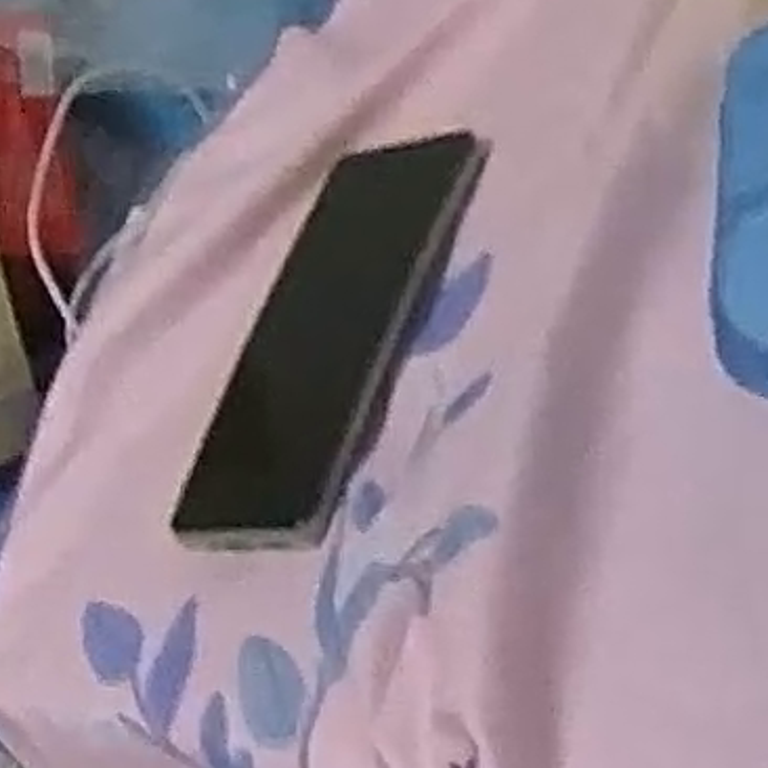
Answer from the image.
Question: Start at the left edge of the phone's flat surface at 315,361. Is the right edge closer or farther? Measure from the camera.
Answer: Closer

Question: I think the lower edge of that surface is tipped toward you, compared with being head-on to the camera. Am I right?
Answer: Yes

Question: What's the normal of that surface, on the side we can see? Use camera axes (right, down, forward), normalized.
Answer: (-0.54, -0.58, -0.61)

